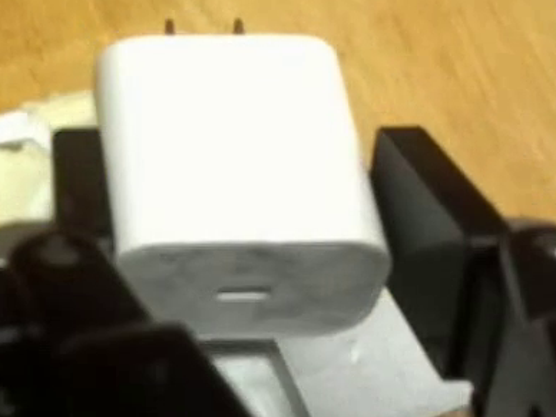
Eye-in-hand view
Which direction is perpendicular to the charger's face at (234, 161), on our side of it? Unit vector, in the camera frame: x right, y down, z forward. x=0.21, y=-0.59, z=-0.78
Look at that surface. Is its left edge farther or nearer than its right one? nearer
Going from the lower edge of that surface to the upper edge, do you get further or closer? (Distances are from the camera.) further
